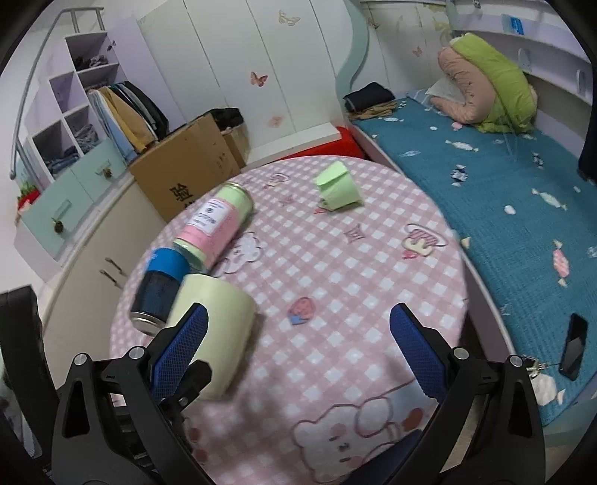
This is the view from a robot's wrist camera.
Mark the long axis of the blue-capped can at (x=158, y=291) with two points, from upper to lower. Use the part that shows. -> (x=174, y=250) and (x=144, y=333)
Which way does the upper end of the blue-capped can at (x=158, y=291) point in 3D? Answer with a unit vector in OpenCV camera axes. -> [-0.01, -0.70, 0.71]
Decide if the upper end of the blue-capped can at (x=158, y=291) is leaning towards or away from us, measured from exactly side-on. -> away from us
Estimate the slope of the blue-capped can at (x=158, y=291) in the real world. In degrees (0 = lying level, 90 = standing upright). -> 0 deg
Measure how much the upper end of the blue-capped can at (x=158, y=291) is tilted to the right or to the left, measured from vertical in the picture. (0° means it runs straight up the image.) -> to the right by 20 deg
